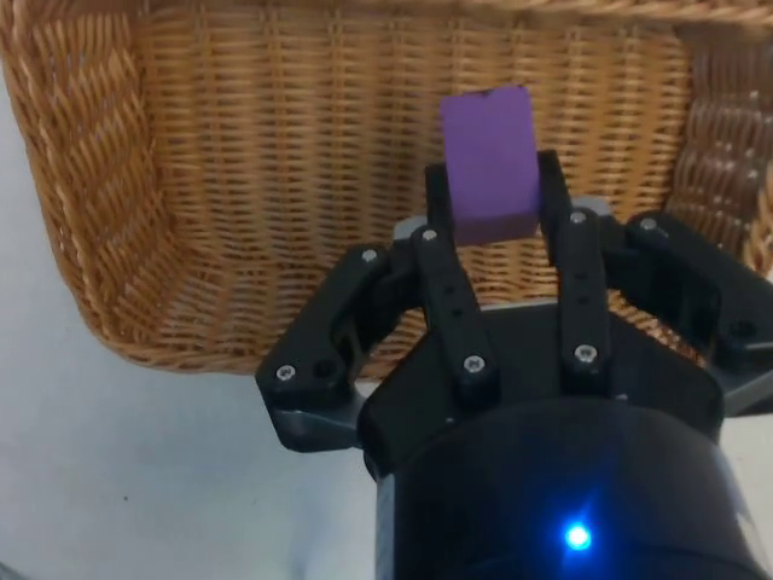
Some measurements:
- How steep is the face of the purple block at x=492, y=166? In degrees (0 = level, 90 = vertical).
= 39 degrees
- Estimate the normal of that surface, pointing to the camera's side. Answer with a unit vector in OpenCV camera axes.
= (-0.15, -0.05, -0.99)
